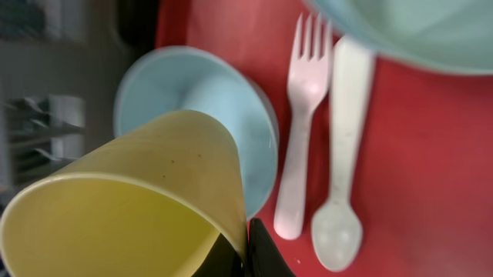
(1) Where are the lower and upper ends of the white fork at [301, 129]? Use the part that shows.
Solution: [284, 238] and [317, 14]
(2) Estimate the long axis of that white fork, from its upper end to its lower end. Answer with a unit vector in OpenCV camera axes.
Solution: (-0.07, 0.95, 0.31)
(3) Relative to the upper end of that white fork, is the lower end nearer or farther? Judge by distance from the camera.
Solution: Farther
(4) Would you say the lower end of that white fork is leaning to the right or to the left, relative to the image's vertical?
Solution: To the left
